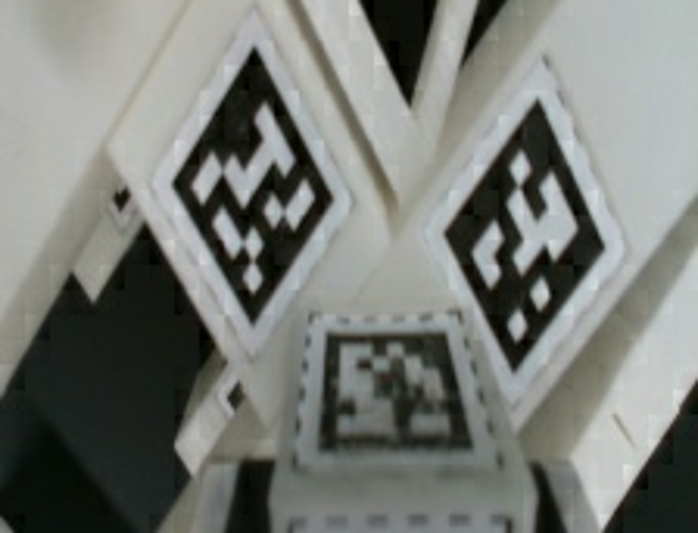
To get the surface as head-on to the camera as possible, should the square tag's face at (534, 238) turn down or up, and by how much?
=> turn it 16° up
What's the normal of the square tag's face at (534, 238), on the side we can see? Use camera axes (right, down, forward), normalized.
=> x=-0.02, y=0.29, z=-0.96
